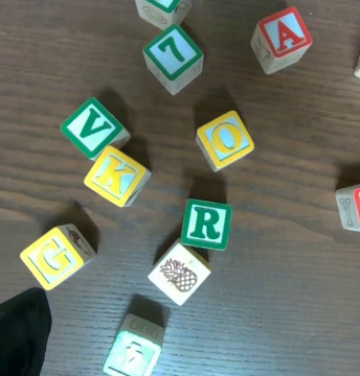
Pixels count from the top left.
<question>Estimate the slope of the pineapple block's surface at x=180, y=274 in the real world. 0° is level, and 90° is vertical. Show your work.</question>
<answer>Normal (right, down, forward): [-0.03, -0.02, -1.00]
Up: [-0.03, -0.04, -1.00]
Result: 1°.</answer>
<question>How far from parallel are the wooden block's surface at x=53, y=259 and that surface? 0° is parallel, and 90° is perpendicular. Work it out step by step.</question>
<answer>Normal (right, down, forward): [-0.02, -0.04, -1.00]
Other normal: [-0.03, -0.02, -1.00]
Result: 1°.</answer>
